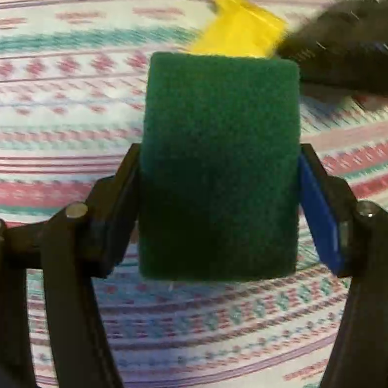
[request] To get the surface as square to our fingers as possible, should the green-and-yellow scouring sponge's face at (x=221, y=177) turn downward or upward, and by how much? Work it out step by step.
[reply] Normal (right, down, forward): x=0.01, y=0.08, z=-1.00
Fingers: x=0.06, y=-0.61, z=0.79
Result: Turn it 33° down.
